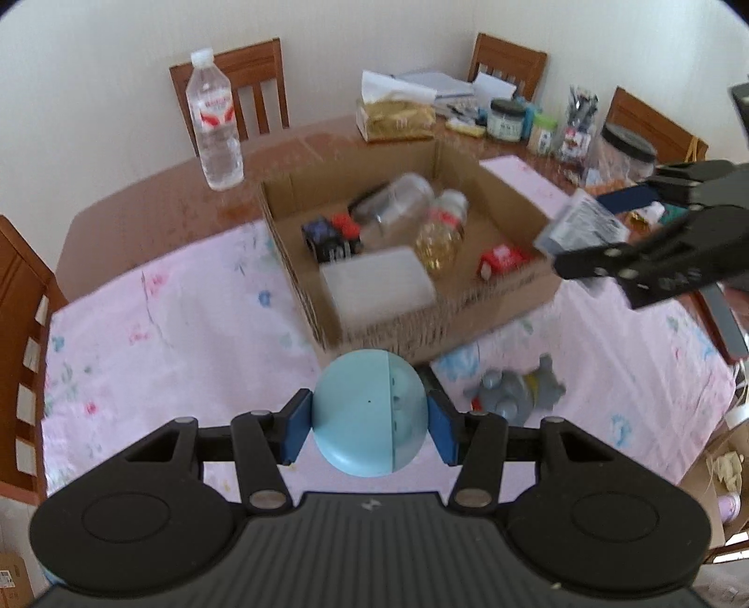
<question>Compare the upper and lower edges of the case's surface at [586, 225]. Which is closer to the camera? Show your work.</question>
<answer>Normal (right, down, forward): (0.02, -0.50, -0.86)
Result: Lower.</answer>
